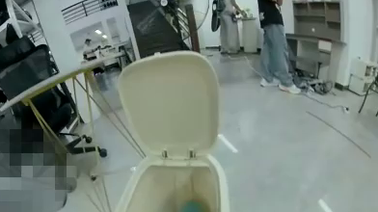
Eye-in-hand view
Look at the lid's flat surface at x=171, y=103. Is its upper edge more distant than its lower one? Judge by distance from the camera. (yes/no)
no

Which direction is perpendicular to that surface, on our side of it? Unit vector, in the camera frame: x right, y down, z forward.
(0.01, 0.47, -0.88)

